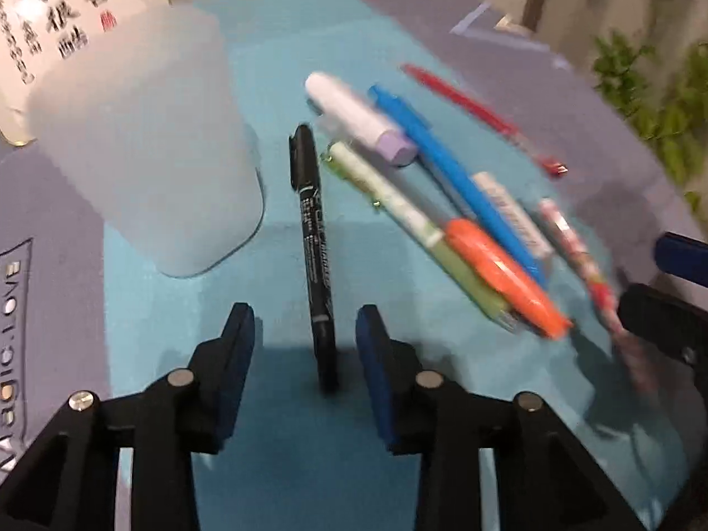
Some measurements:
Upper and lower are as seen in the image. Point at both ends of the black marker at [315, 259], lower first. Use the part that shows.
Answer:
[331, 394] and [299, 123]
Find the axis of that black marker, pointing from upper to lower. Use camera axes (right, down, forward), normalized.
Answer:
[0.16, 0.90, -0.42]
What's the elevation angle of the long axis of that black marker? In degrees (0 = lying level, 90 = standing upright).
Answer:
0 degrees
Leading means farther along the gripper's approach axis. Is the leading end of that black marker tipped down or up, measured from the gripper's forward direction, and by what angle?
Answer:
Up by 43 degrees
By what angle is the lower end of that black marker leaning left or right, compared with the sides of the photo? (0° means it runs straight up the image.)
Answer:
Right by 7 degrees
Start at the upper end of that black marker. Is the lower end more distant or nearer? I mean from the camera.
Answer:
Nearer
